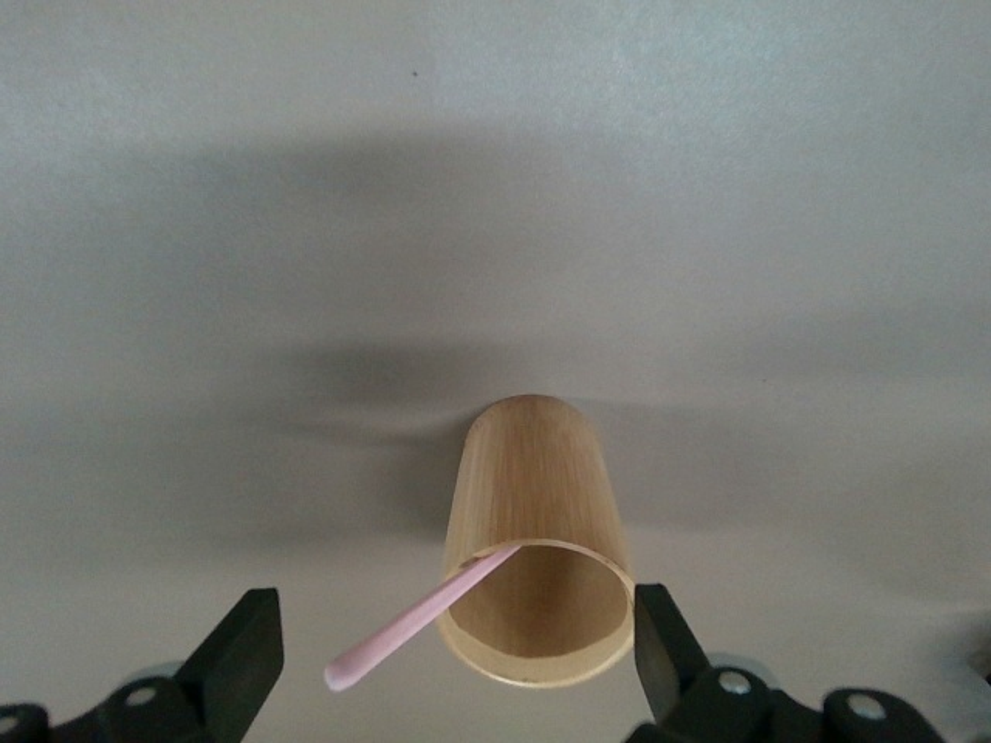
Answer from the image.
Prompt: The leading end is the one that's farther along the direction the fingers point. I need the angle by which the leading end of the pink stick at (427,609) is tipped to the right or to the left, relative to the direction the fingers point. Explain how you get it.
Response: Ends: right (516,541); left (327,685)
Axis, left to right (right, down, forward): (0.42, -0.04, 0.91)
Fingers: (0.00, -0.11, 0.99)
Result: To the right by 25°

